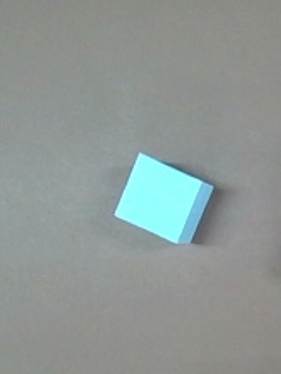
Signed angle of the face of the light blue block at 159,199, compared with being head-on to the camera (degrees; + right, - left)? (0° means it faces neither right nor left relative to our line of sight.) -12
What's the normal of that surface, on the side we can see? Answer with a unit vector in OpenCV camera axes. x=-0.24, y=-0.09, z=-0.97
